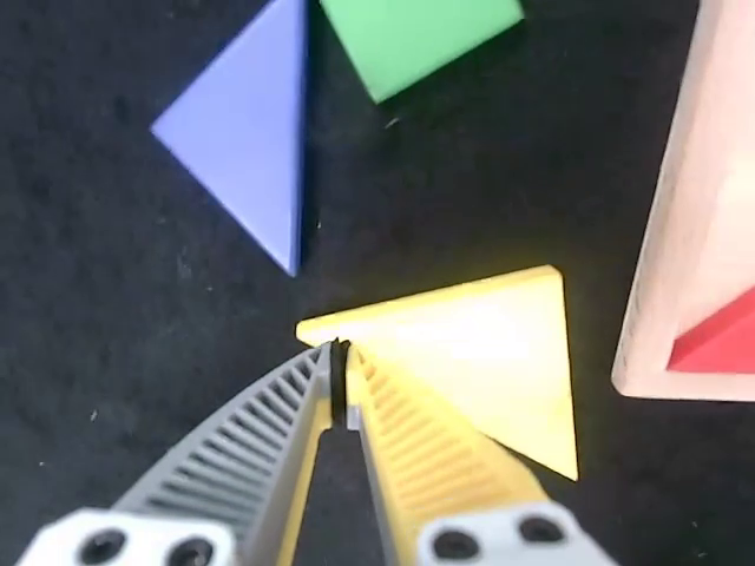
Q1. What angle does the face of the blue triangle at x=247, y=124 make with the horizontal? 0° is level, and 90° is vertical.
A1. 1°

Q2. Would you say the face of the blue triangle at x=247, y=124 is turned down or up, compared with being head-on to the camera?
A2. down

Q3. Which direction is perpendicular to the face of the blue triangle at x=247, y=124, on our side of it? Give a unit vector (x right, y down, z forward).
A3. (0.02, 0.43, -0.90)

